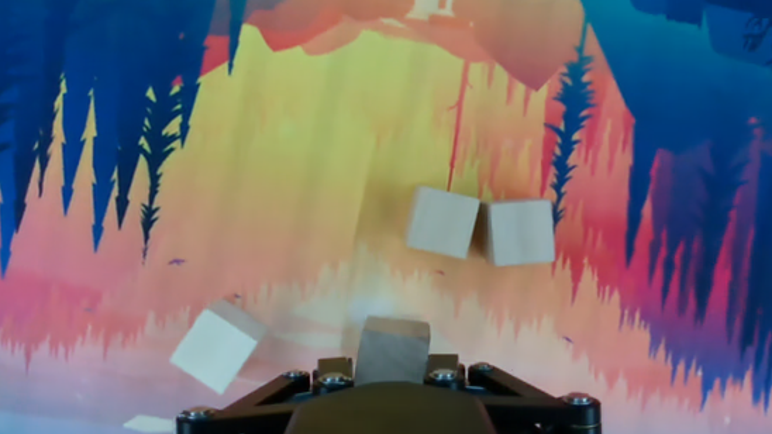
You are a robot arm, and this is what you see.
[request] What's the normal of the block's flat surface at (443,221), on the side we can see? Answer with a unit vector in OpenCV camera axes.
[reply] x=0.04, y=0.05, z=-1.00
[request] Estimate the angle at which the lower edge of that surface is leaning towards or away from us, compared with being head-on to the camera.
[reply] 3° away from us.
